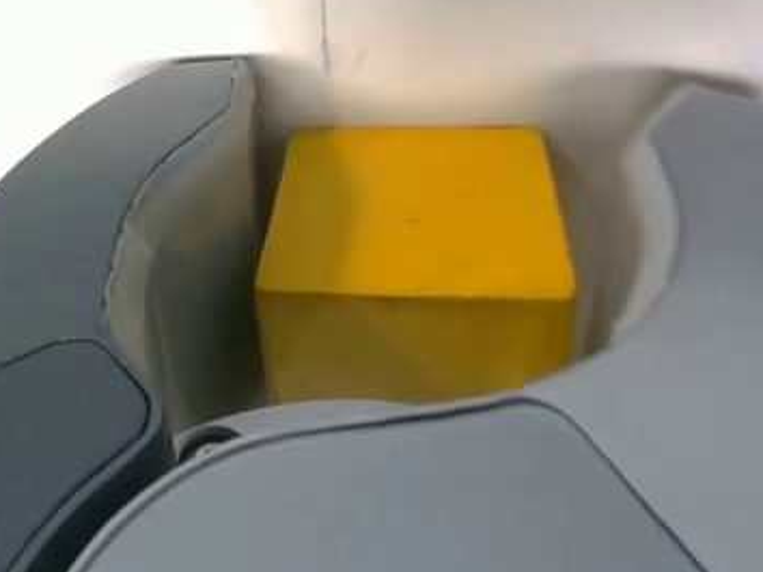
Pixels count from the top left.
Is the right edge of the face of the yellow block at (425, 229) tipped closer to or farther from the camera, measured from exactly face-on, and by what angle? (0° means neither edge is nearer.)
2 deg farther

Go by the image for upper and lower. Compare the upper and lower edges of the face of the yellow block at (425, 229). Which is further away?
upper

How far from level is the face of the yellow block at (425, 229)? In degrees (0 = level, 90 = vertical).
86 deg

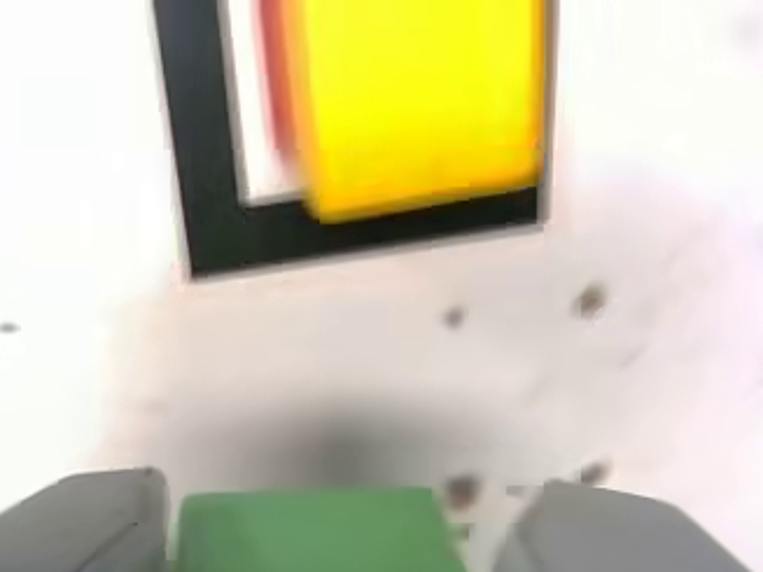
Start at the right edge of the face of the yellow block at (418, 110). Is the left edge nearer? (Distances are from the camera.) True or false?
true

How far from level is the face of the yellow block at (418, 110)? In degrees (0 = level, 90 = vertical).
12 deg

